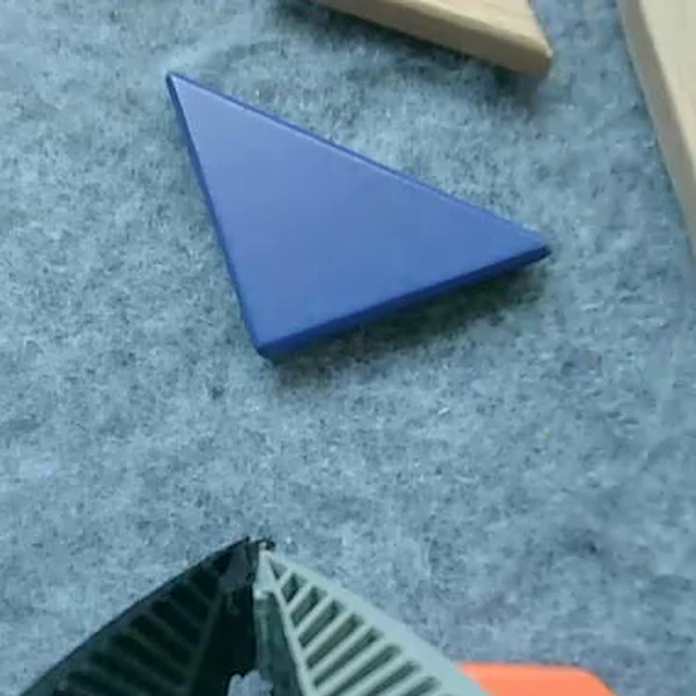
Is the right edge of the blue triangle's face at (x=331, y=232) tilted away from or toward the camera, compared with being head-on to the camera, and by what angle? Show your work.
Normal (right, down, forward): x=-0.07, y=-0.15, z=-0.99
Result: 6° toward
